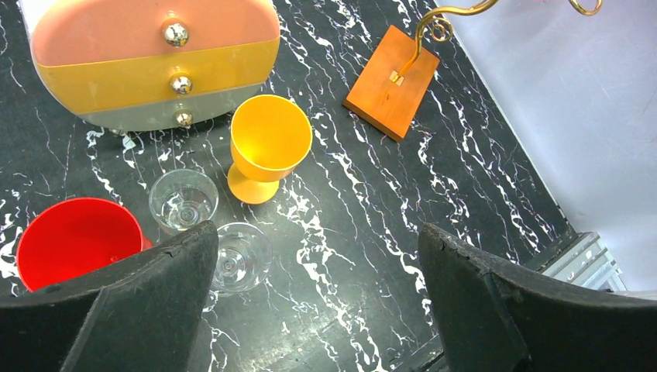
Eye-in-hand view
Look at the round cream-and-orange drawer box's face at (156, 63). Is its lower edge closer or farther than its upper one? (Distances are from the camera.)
Farther
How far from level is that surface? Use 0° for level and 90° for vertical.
88 degrees
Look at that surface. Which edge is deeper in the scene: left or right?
Right
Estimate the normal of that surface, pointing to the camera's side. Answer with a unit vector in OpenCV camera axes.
(0.38, 0.90, -0.19)
